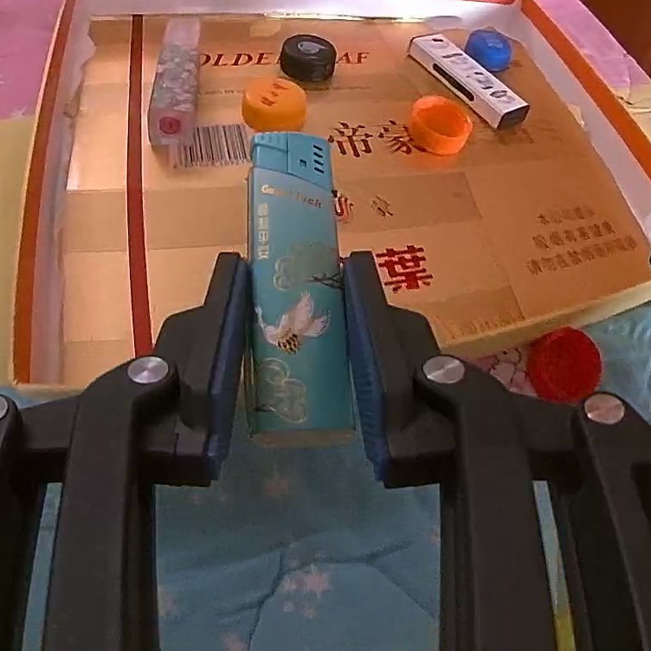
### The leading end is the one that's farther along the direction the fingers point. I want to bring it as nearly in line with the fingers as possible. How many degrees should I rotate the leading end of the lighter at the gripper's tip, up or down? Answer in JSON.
{"turn": "down", "degrees": 37}

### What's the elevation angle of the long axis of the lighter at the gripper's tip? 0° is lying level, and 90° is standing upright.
8 degrees.

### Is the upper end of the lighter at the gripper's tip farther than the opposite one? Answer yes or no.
Yes.

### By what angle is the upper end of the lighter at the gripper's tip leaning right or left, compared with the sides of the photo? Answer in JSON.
{"direction": "left", "degrees": 3}

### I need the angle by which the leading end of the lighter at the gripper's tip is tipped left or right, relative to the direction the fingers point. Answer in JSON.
{"direction": "left", "degrees": 3}

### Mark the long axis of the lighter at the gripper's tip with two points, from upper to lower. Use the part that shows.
(290, 130) and (303, 439)

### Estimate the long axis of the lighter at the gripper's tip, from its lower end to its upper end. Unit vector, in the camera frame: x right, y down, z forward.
x=-0.07, y=-0.95, z=0.29

